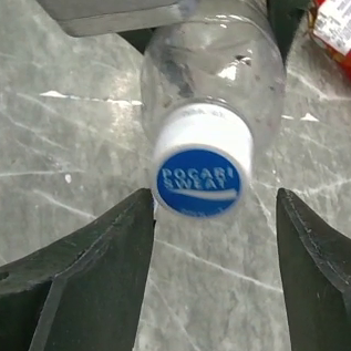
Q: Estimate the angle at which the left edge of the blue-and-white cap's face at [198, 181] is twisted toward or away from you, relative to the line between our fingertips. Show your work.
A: Normal (right, down, forward): (-0.19, 0.52, -0.83)
Line between the fingertips: (0.99, 0.01, -0.13)
Result: 4 degrees away from me.
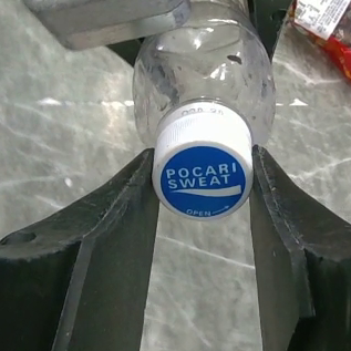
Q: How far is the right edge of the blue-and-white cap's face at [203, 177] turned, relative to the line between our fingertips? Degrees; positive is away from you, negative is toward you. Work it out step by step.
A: Normal (right, down, forward): (-0.04, 0.52, -0.85)
Line between the fingertips: (0.99, 0.01, -0.11)
Result: 3
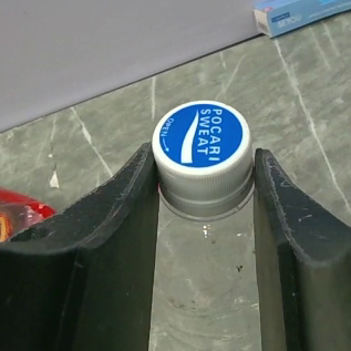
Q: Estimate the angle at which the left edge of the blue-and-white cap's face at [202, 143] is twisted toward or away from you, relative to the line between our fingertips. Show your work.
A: Normal (right, down, forward): (-0.19, -0.58, -0.79)
Line between the fingertips: (0.99, 0.02, -0.13)
Result: 6 degrees away from me.
